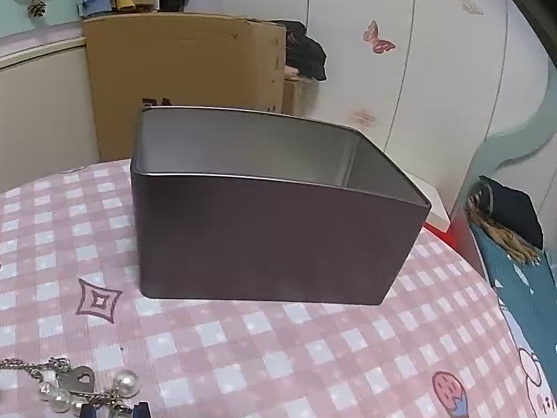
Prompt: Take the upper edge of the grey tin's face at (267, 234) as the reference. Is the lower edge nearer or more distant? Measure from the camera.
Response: More distant

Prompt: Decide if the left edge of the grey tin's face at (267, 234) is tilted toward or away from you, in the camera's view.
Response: Toward

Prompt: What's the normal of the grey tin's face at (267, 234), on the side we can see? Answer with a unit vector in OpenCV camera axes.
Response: (0.25, 0.54, -0.80)

